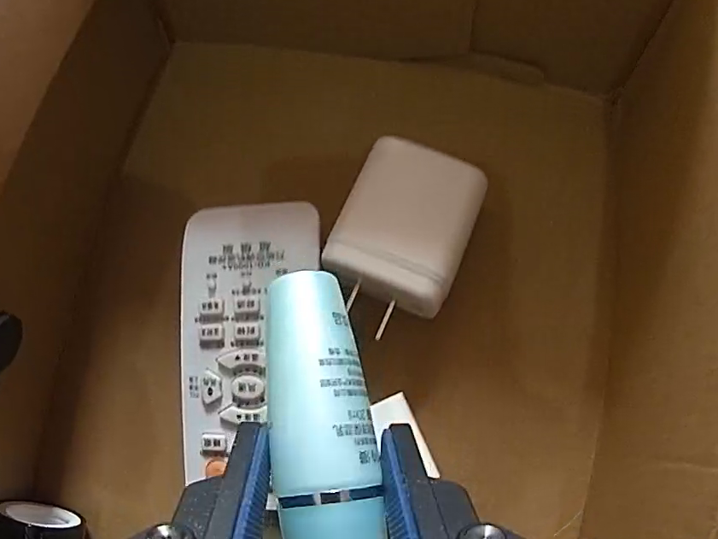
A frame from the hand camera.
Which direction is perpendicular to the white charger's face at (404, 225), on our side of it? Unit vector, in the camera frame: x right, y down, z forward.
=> x=-0.05, y=-0.28, z=-0.96
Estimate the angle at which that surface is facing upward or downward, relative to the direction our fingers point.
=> Up by 28 deg.
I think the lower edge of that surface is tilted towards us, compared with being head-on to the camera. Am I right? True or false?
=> True.
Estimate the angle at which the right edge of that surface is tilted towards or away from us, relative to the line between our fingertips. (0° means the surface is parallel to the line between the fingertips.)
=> Towards by 7 deg.
